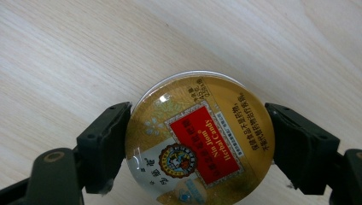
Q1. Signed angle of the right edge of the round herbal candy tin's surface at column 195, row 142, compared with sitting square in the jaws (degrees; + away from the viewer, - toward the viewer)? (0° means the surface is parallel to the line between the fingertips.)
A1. 0

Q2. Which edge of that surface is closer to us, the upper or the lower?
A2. Upper

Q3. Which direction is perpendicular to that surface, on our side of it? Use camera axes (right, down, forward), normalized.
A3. (0.01, 0.20, -0.98)

